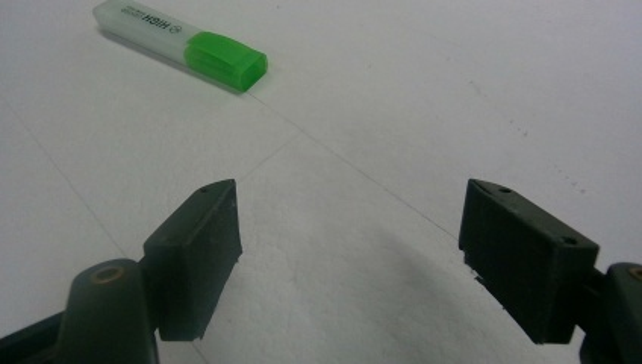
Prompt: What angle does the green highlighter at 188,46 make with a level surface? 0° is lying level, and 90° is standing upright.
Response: 1°

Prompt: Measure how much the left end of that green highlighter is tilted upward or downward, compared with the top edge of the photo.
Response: Up by 20°

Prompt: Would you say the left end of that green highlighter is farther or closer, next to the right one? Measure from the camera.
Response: Farther

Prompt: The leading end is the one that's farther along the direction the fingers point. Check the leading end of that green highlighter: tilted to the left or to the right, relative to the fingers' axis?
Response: Left

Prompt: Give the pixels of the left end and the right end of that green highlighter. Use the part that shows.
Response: 93,12 and 264,74

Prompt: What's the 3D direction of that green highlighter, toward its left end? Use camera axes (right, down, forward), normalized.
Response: (-0.88, -0.40, 0.28)

